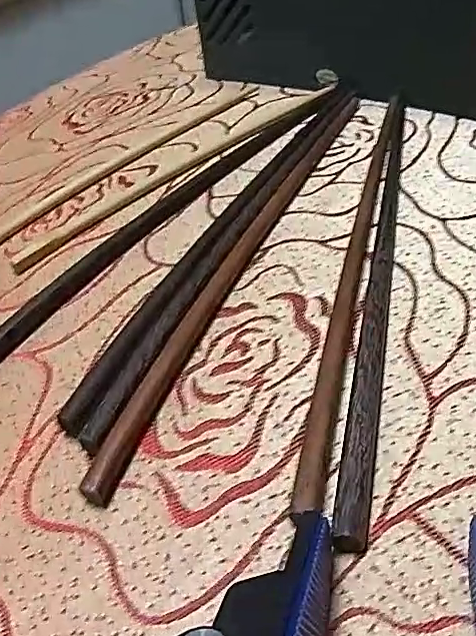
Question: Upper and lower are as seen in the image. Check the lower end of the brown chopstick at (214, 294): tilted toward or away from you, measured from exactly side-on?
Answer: Toward.

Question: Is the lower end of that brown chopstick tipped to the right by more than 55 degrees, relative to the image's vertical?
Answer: No.

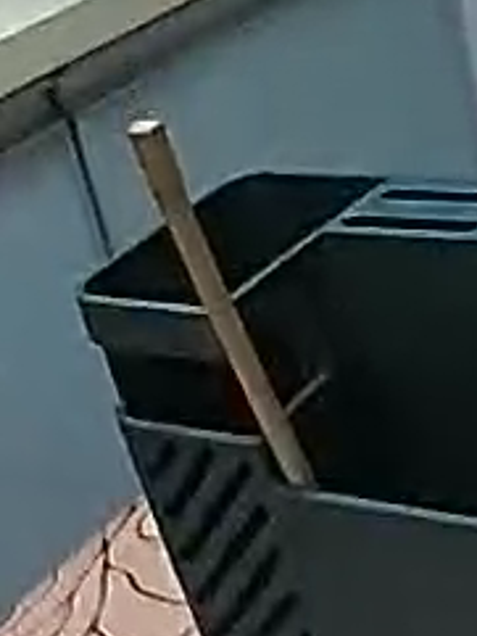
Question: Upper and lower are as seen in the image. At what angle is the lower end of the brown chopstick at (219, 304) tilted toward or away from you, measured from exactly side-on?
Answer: 27 degrees away.

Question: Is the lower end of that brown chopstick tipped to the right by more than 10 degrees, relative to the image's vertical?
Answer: Yes.

